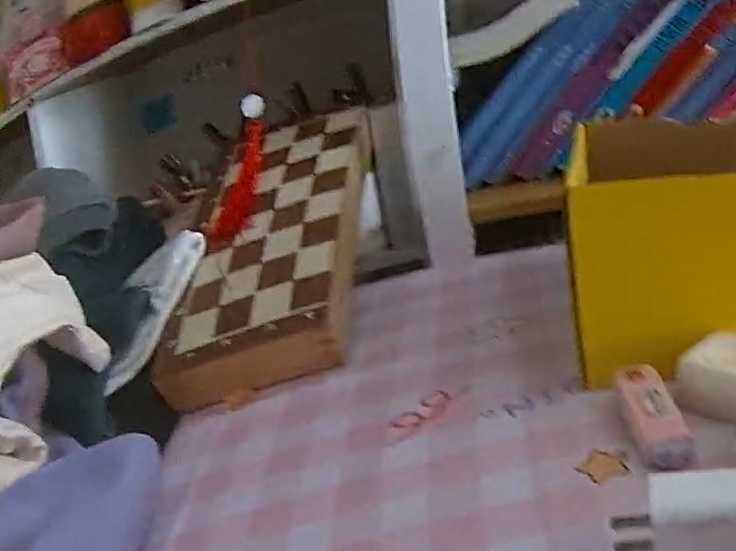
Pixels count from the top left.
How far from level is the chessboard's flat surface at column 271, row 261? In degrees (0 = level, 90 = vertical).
25 deg

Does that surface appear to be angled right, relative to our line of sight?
No

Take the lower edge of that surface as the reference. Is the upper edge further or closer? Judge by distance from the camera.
Further

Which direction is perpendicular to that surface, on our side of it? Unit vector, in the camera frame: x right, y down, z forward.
(-0.30, -0.69, -0.66)

